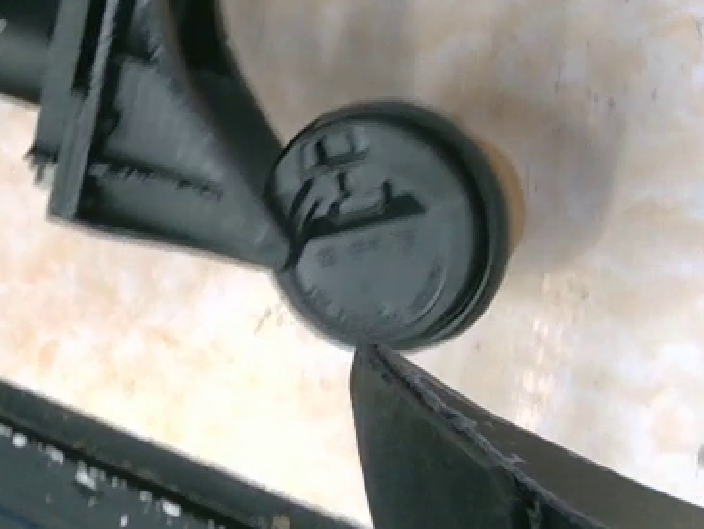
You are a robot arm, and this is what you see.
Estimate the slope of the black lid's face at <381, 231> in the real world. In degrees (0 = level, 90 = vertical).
4°

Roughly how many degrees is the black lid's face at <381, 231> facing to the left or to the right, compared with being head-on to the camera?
left by 19°

